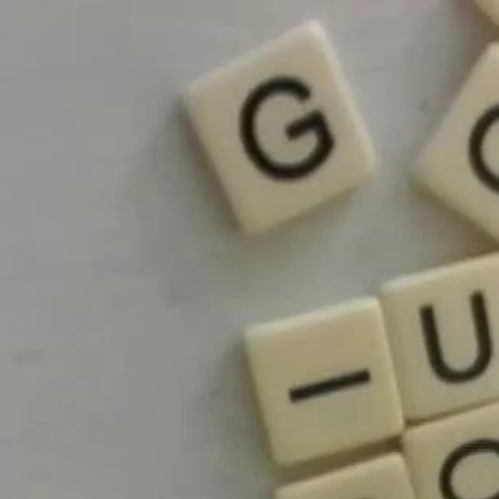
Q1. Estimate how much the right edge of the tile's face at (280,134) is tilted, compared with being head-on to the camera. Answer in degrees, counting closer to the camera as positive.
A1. -10

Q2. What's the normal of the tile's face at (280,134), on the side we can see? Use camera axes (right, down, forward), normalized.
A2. x=0.14, y=0.12, z=-0.98

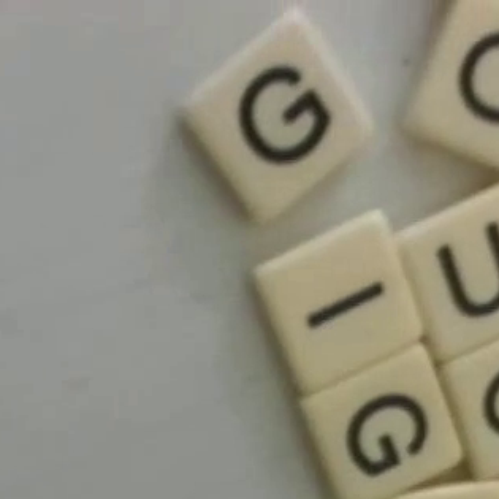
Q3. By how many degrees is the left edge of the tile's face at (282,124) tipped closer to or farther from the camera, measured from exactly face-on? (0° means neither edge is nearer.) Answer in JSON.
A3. {"direction": "closer", "degrees": 17}

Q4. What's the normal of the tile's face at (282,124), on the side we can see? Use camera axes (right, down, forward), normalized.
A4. x=0.26, y=0.02, z=-0.96

